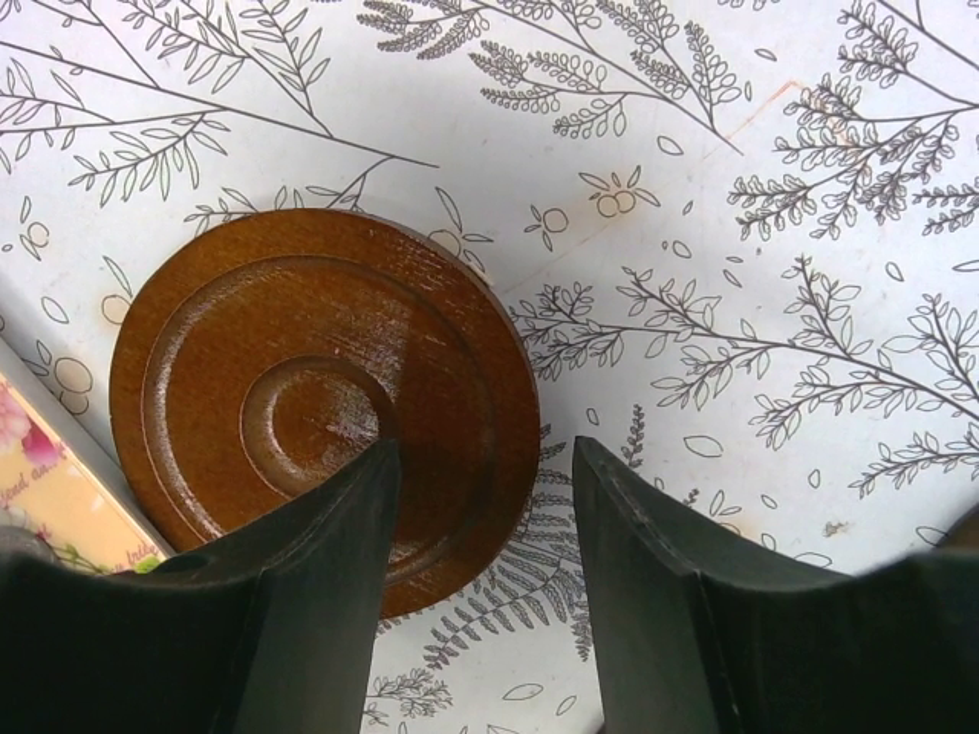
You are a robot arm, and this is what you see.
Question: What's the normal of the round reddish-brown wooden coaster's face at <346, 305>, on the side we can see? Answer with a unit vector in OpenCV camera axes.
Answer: (-0.07, 0.28, -0.96)

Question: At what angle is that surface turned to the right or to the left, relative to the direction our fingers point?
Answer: 4 degrees to the left

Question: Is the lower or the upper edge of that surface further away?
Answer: the lower edge

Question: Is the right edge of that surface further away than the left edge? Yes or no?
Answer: no

